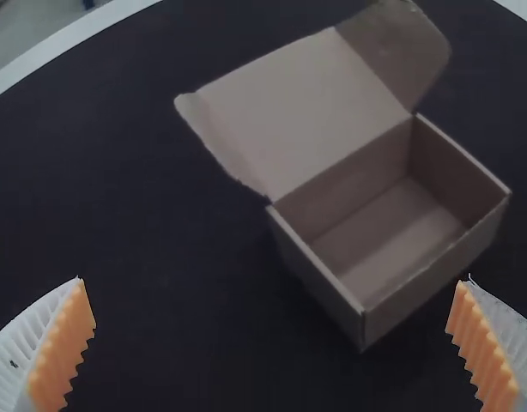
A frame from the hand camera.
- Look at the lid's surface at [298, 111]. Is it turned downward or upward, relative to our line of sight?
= up
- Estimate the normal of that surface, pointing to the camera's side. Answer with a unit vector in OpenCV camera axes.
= (0.02, -0.29, -0.96)
